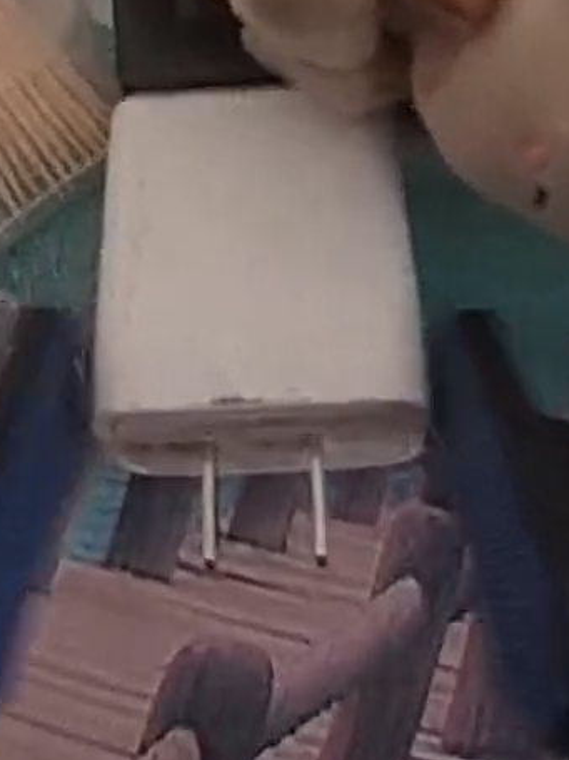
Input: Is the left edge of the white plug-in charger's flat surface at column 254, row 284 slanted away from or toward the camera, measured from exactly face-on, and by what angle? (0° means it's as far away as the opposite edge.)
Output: away from the camera by 3°
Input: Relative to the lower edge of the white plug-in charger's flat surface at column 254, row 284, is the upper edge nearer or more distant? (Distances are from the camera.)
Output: more distant
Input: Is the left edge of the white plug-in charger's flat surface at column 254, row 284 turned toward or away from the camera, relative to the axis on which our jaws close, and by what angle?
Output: away from the camera by 3°
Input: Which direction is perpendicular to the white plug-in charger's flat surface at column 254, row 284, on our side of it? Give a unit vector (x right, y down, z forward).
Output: [-0.02, -0.35, -0.94]
